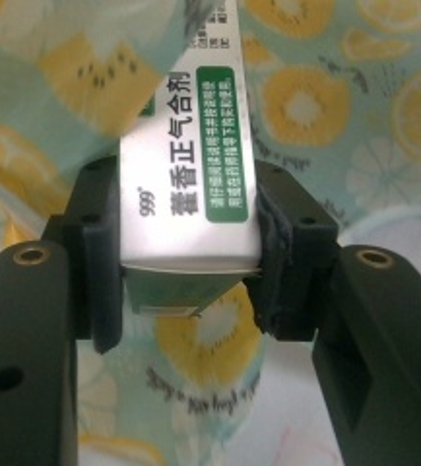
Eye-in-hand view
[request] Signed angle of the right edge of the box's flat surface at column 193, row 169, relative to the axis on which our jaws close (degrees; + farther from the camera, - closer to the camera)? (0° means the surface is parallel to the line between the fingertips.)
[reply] 1
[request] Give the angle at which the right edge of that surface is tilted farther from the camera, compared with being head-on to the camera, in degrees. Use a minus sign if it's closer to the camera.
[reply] 7
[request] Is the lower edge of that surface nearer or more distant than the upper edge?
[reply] nearer
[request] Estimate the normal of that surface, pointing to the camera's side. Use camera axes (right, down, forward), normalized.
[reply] x=0.16, y=-0.27, z=-0.95
